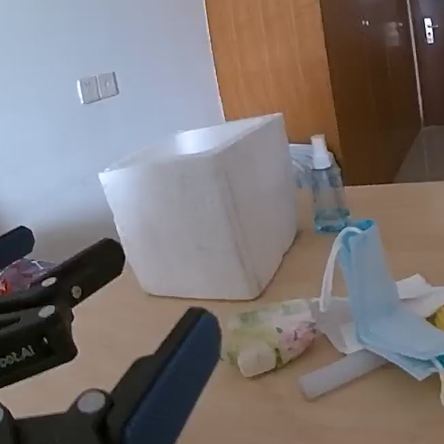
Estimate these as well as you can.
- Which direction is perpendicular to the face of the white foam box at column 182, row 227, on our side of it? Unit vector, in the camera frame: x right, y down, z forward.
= x=-0.47, y=0.44, z=-0.77
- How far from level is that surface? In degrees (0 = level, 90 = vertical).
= 90 deg
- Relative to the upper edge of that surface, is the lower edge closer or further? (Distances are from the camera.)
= further
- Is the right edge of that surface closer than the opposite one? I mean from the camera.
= yes
